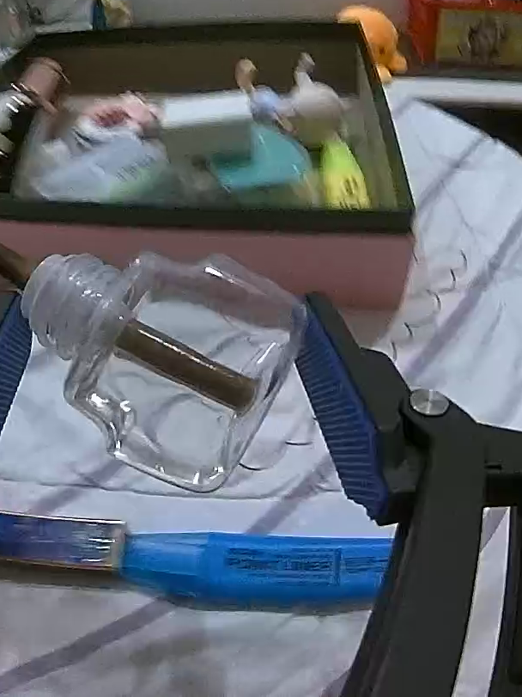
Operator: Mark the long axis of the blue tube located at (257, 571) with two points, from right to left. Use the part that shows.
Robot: (392, 567) and (122, 558)
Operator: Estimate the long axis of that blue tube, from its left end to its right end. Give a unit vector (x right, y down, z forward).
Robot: (1.00, 0.02, -0.02)
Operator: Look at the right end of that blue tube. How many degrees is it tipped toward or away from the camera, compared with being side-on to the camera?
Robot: 0 degrees
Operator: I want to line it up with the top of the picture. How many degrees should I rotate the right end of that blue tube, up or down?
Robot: Turn it 2 degrees up
